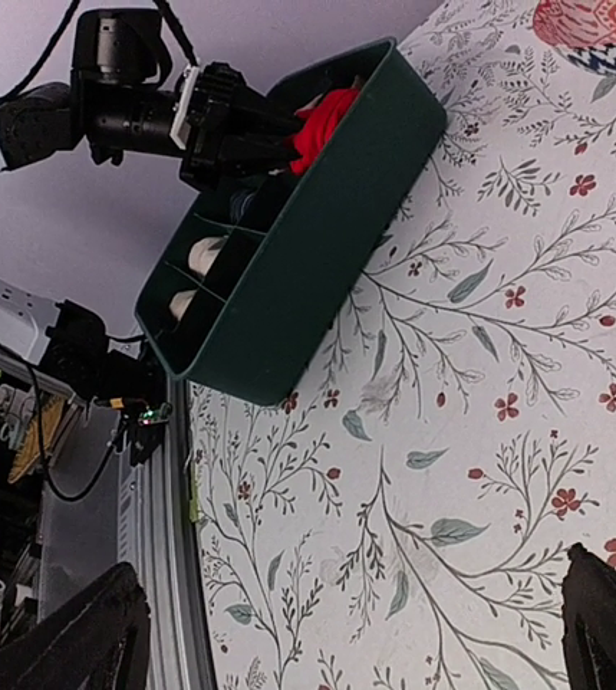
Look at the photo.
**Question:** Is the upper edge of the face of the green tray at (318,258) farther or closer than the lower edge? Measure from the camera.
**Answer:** closer

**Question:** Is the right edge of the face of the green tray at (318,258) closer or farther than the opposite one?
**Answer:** farther

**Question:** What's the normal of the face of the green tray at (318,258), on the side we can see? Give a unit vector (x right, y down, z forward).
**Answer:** [0.51, 0.31, -0.80]

